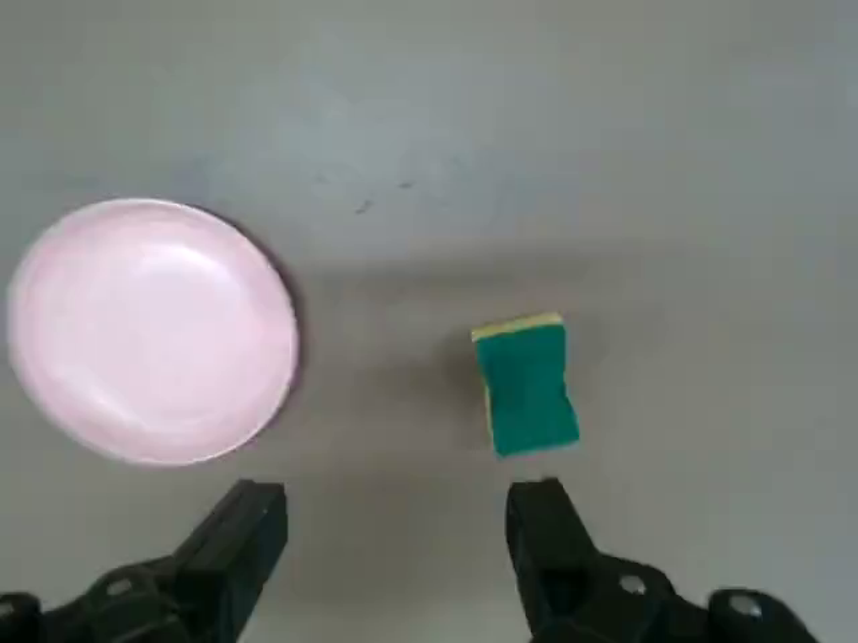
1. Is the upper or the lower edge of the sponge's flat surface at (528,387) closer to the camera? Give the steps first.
Normal (right, down, forward): (0.04, 0.20, -0.98)
Result: upper
